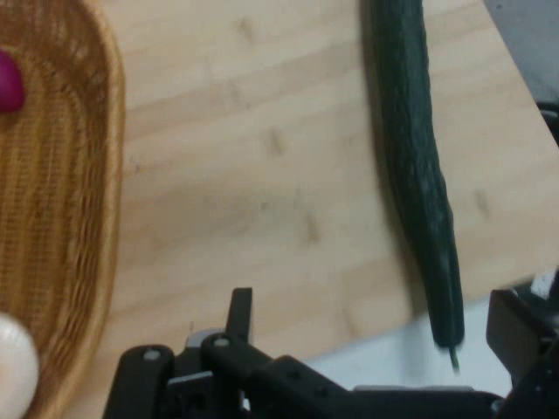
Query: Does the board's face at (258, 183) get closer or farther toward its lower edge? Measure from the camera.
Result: Closer
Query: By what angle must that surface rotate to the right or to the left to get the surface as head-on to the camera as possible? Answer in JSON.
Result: {"turn": "right", "degrees": 2}
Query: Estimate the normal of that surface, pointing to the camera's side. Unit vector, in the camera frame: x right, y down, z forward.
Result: [0.00, -0.27, -0.96]
